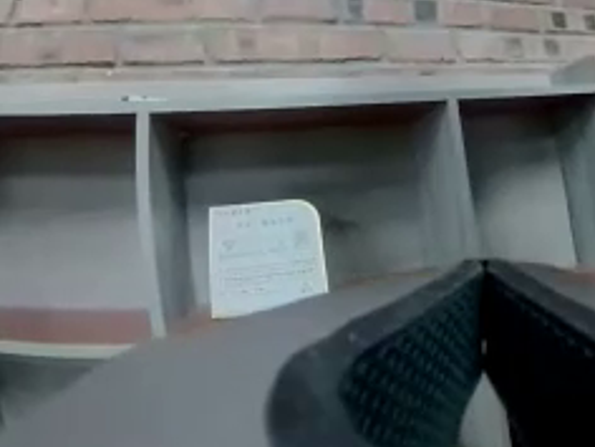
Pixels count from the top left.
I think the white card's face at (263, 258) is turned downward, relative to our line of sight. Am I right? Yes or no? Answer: No
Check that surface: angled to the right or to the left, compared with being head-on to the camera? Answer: Left
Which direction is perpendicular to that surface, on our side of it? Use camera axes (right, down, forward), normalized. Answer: (-0.10, -0.26, -0.96)
